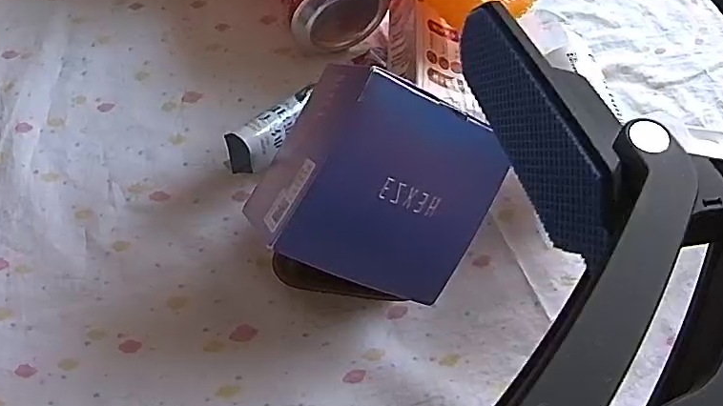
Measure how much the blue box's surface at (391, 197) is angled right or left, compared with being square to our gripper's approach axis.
6° right
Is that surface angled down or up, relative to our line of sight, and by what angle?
16° down
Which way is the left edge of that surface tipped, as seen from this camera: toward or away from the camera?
toward
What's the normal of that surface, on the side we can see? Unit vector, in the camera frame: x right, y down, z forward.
[0.35, 0.27, -0.90]
